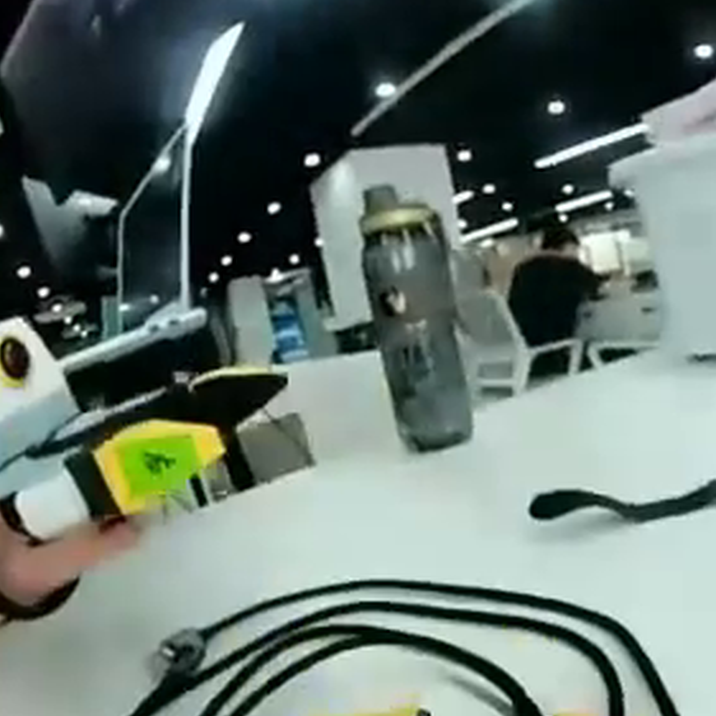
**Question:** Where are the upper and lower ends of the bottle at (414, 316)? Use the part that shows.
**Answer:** (389, 183) and (442, 448)

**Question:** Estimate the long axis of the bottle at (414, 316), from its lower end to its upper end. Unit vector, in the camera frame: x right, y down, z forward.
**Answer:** x=-0.22, y=-0.98, z=0.02

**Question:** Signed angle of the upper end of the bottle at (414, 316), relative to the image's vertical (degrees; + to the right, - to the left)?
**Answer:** -11

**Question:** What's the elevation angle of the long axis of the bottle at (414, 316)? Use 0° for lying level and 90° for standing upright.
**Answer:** 86 degrees

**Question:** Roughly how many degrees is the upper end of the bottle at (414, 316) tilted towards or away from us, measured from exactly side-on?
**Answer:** away by 4 degrees

